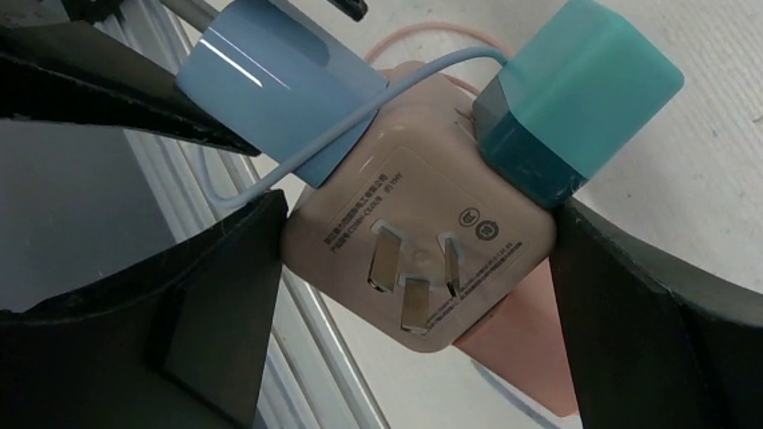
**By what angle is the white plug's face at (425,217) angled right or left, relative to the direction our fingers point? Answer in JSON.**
{"direction": "left", "degrees": 2}

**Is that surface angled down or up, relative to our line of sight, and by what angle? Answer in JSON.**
{"direction": "down", "degrees": 29}

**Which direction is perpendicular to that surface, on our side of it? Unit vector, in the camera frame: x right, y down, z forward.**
(-0.10, 0.47, -0.88)

